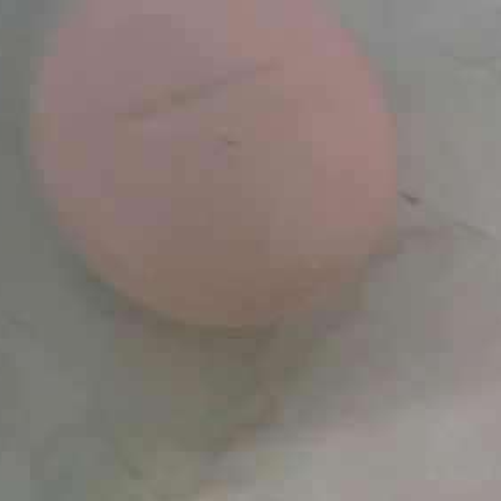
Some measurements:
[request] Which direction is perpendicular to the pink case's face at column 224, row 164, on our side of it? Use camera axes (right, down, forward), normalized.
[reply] x=0.13, y=-0.11, z=-0.99
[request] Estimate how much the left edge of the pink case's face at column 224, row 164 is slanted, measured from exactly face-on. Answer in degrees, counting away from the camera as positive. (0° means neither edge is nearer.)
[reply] -6
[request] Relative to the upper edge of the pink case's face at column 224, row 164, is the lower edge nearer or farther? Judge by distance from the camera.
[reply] Nearer.
